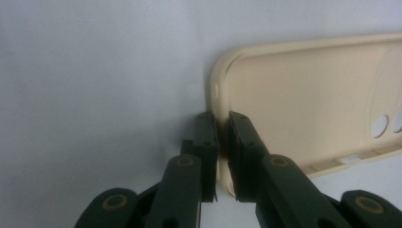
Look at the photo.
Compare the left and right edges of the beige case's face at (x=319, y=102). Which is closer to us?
the left edge
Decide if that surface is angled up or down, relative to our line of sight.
down
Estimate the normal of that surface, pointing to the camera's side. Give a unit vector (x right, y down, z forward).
x=0.32, y=0.29, z=-0.90
